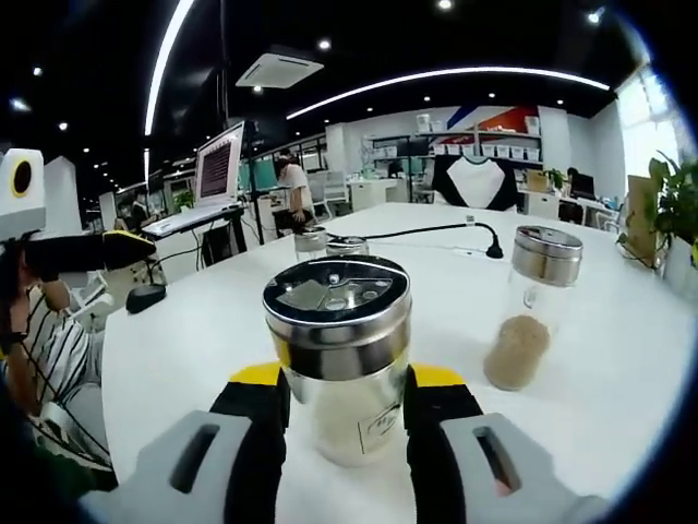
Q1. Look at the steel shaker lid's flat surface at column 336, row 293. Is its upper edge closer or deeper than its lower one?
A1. Deeper.

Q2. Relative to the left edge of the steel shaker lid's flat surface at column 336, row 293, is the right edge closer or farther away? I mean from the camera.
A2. Closer.

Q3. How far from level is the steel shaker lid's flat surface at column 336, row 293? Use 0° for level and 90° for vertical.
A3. 5°.

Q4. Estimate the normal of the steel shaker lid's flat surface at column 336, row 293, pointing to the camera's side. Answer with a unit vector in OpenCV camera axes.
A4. [-0.09, -0.89, -0.44]

